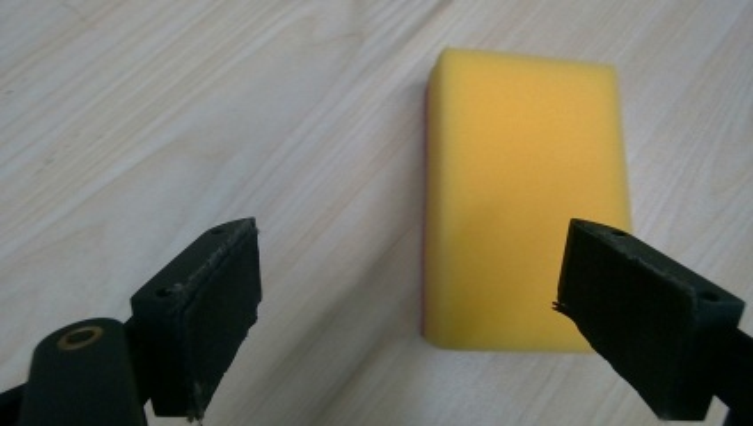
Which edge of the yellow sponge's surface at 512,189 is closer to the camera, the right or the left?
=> left
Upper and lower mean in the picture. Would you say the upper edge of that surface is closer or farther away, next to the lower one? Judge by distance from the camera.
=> farther away
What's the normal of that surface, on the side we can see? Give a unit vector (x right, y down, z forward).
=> [0.10, -0.17, -0.98]
